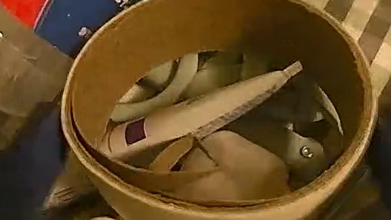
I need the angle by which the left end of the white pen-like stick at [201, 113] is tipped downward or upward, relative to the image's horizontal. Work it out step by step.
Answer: Ends: left [98, 151]; right [303, 70]
Result: 22 degrees down
